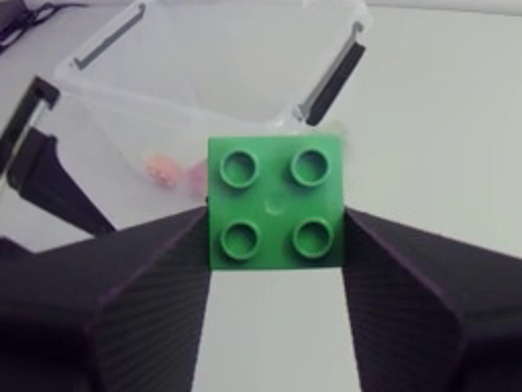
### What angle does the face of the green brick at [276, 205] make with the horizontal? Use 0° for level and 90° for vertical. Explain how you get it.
Normal (right, down, forward): (-0.04, -0.01, -1.00)
Up: (-0.23, -0.61, -0.76)
Result: 39 deg

